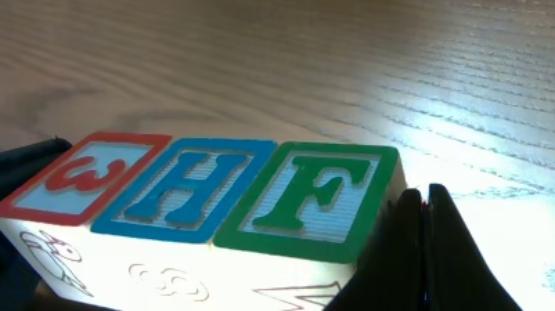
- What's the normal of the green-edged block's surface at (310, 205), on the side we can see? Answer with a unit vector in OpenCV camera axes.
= [-0.26, -0.75, -0.61]
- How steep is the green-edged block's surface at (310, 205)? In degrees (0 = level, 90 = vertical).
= 69 degrees
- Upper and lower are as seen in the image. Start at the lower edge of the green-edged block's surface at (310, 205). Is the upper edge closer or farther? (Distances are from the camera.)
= farther
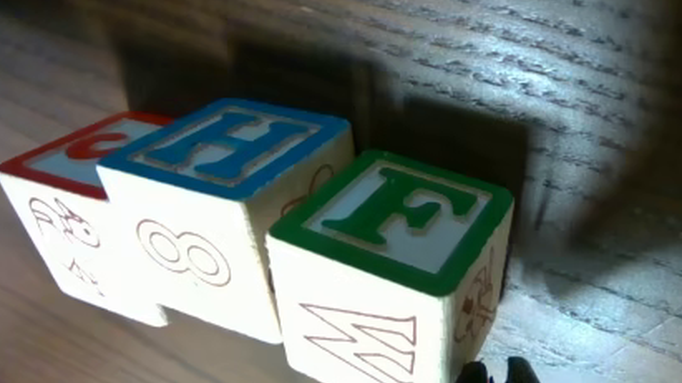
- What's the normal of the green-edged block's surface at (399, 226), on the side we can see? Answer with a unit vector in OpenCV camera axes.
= [-0.09, -0.78, -0.62]
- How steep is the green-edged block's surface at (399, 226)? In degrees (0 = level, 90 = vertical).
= 85 degrees
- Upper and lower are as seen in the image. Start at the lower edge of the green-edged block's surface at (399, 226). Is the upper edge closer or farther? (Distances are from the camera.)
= farther
